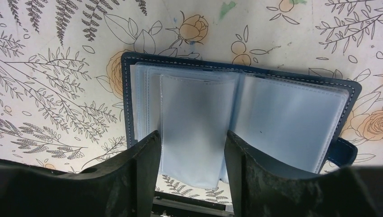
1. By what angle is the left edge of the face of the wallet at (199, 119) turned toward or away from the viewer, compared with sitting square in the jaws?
11° away.
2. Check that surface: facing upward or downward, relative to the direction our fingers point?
Up.
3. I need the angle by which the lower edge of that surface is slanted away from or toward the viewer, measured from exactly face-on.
29° away.
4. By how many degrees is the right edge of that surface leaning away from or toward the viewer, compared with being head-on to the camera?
10° toward.
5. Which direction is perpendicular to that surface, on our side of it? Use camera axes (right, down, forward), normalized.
[-0.20, 0.43, -0.88]
